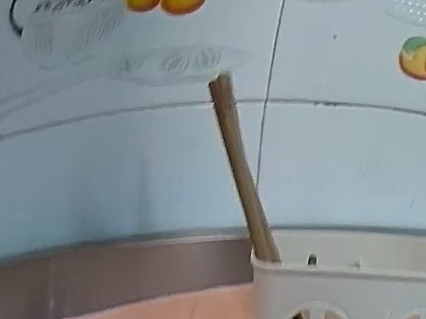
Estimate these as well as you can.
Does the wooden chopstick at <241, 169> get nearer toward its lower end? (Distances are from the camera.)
no
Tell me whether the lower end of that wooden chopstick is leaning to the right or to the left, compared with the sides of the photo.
right
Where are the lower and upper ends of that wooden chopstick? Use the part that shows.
<269, 265> and <217, 74>
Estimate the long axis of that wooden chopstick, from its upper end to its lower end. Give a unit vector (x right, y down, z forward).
(0.31, 0.93, 0.22)
